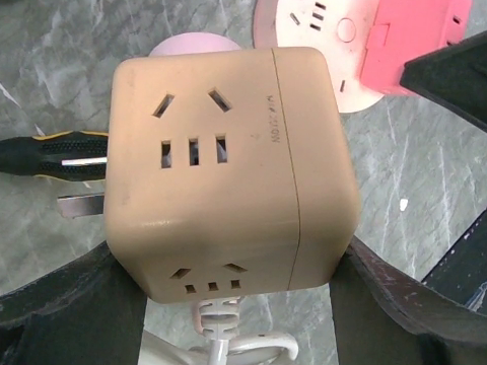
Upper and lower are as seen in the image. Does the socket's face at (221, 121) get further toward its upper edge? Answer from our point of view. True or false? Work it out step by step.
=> Normal (right, down, forward): x=-0.04, y=-0.38, z=-0.93
Result: true
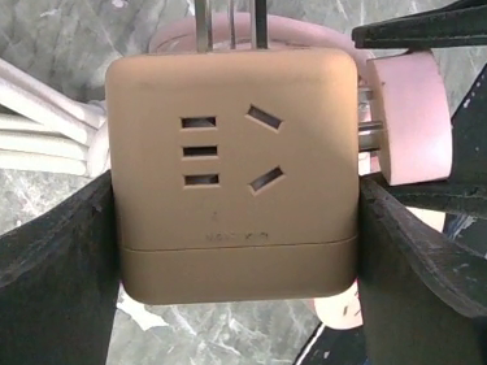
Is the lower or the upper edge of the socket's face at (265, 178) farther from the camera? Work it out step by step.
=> Normal (right, down, forward): x=0.00, y=0.25, z=-0.97
Result: lower
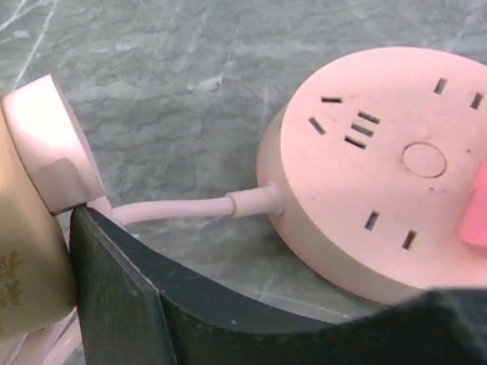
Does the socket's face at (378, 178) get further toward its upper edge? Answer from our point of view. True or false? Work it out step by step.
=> Normal (right, down, forward): x=0.11, y=-0.36, z=-0.93
Result: true
